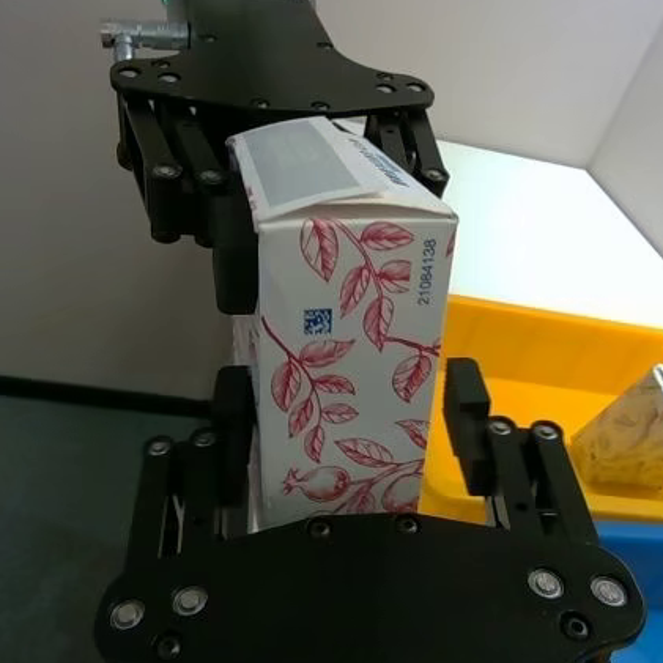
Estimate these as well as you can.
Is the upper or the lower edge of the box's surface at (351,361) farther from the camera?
Lower.
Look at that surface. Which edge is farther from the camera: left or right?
Right.
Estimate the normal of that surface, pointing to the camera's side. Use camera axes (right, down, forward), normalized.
(0.11, 0.48, -0.87)
